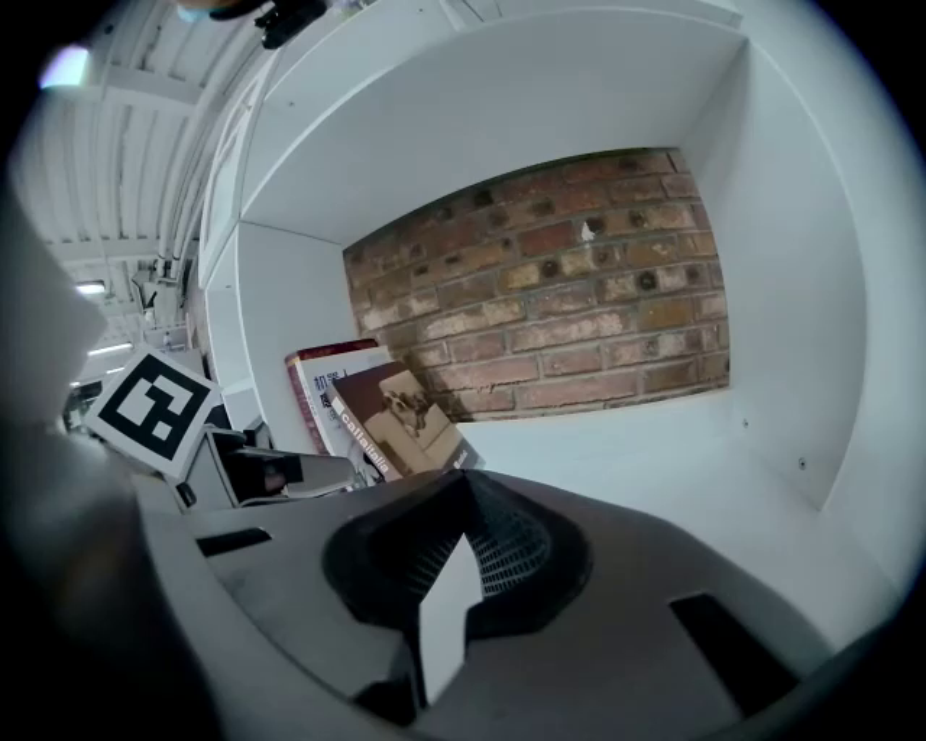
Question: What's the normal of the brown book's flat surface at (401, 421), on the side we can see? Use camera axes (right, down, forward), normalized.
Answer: [0.68, -0.59, -0.45]

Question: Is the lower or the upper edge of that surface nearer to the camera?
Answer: The lower edge

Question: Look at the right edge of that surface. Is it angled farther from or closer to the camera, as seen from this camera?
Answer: Farther from the camera

